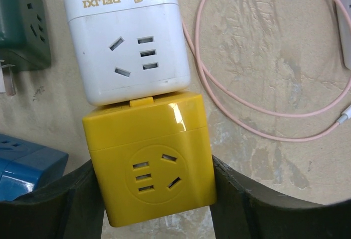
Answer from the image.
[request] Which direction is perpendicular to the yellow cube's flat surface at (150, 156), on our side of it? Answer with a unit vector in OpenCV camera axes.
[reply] x=0.16, y=0.11, z=-0.98
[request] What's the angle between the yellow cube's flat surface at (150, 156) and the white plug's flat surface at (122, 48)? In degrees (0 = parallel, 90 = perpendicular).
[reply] 3°
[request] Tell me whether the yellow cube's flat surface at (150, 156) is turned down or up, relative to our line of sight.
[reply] Down
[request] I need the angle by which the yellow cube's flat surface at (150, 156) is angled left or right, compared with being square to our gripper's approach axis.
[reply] Right by 7°
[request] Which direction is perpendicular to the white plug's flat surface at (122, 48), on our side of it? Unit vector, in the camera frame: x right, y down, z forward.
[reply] x=0.14, y=0.05, z=-0.99
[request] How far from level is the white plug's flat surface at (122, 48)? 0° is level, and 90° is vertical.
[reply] 6°
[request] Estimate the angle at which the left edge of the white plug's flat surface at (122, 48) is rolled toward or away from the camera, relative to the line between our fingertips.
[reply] Toward by 4°
